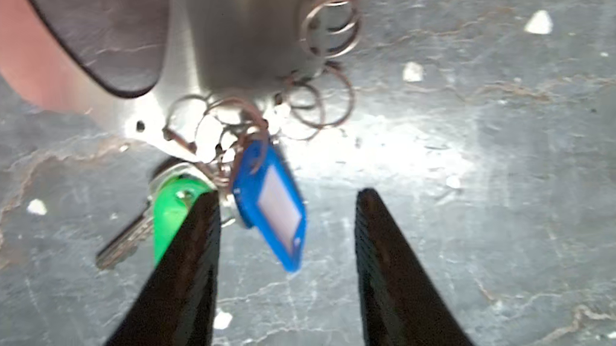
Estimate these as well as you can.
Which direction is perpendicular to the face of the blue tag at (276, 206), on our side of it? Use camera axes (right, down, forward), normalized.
[0.92, -0.05, -0.39]
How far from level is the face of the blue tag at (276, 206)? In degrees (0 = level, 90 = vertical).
67 degrees
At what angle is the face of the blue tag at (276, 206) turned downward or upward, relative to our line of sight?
1 degree up
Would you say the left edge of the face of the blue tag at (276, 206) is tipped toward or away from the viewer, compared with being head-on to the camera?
toward
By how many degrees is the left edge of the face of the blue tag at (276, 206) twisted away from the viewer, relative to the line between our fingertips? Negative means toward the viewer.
-64
